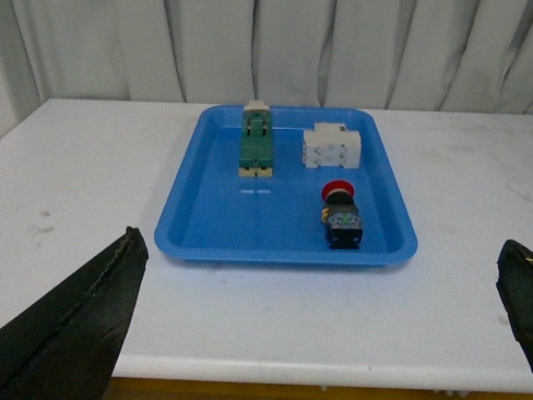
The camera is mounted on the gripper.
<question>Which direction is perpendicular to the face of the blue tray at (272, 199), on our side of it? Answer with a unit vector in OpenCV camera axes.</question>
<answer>[0.00, -0.79, -0.62]</answer>
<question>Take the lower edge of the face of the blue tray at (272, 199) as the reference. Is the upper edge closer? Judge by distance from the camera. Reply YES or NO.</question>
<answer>NO</answer>
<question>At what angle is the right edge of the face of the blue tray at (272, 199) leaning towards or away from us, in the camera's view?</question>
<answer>away by 1 degree</answer>
